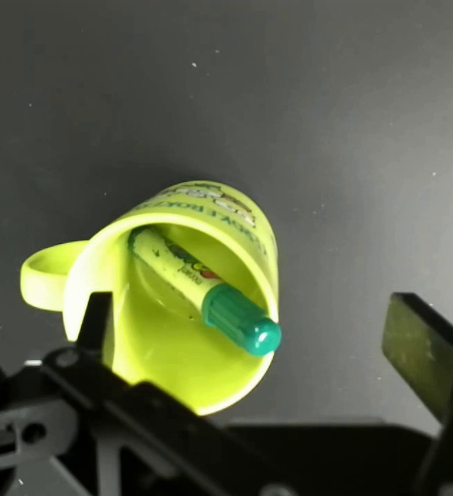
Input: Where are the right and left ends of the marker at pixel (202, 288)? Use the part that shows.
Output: (275, 349) and (133, 230)
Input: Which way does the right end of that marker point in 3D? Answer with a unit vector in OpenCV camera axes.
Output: [0.52, 0.34, -0.78]
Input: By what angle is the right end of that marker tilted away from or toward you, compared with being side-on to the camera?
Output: toward me by 53°
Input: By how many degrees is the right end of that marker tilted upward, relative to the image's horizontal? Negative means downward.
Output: -40
